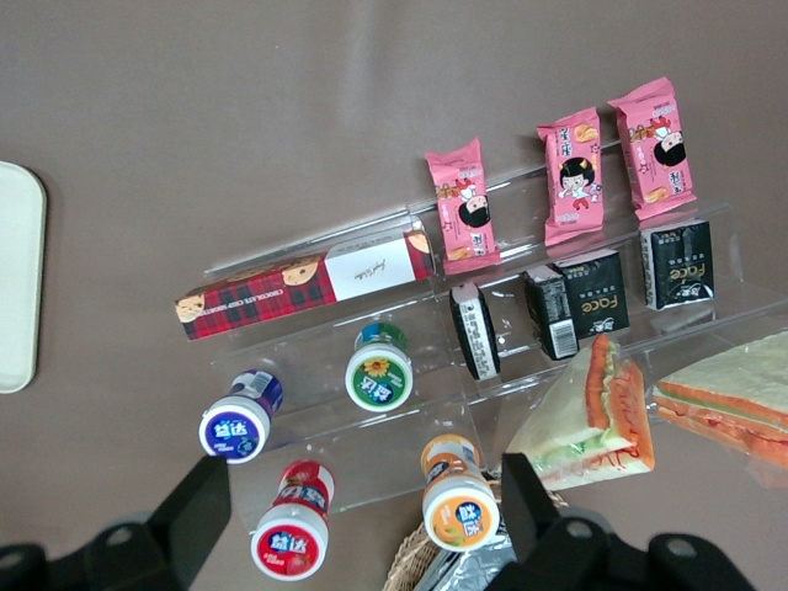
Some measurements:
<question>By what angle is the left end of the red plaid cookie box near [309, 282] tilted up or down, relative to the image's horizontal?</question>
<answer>15° down</answer>
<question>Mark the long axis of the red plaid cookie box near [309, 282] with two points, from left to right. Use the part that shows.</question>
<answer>[178, 318] and [430, 249]</answer>
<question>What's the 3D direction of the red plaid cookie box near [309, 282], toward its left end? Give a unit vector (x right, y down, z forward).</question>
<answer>[-0.96, 0.26, 0.07]</answer>
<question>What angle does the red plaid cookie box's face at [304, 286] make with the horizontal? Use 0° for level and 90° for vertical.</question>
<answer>2°</answer>
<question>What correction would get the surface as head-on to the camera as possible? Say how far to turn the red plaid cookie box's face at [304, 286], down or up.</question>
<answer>Turn it 13° up</answer>
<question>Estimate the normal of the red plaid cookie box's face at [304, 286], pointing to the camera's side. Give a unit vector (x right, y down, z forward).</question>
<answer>[0.00, 0.25, -0.97]</answer>
